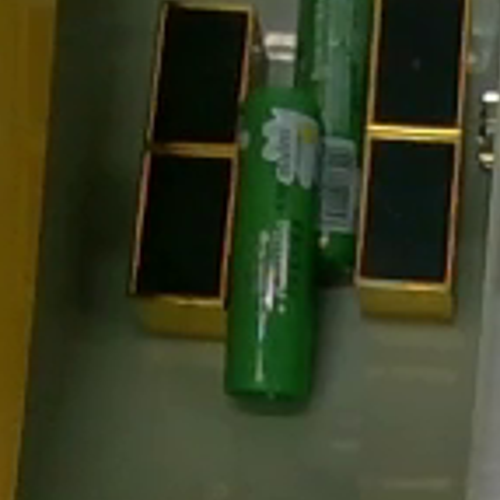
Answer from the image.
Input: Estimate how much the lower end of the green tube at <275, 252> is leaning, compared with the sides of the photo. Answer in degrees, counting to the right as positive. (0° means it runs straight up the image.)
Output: -3
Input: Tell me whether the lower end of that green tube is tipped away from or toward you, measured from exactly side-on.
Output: toward
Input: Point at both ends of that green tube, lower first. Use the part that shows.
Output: <267, 408> and <284, 86>
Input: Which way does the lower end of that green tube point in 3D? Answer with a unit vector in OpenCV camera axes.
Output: x=-0.07, y=0.97, z=-0.22
